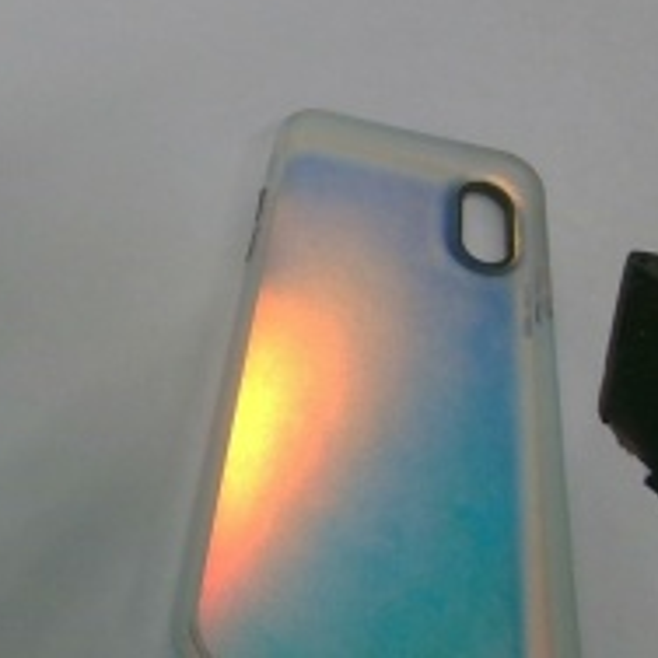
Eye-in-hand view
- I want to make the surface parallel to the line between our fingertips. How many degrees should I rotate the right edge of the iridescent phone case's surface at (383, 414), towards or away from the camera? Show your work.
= Normal (right, down, forward): x=0.27, y=-0.49, z=-0.83
Line between the fingertips: x=0.98, y=-0.01, z=0.19
Result: turn it towards the camera by 6°
